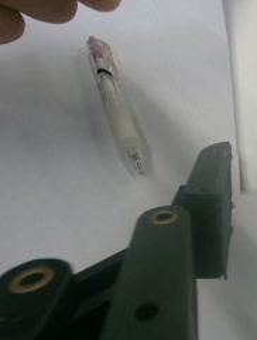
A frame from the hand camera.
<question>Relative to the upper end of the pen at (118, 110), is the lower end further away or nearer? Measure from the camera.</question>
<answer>nearer</answer>
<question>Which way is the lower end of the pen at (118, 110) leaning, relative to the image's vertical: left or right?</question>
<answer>right</answer>
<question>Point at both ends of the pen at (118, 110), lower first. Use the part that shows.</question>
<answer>(141, 175) and (93, 36)</answer>
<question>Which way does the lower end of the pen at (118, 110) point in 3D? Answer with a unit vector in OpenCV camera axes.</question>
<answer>(0.21, 0.72, -0.66)</answer>
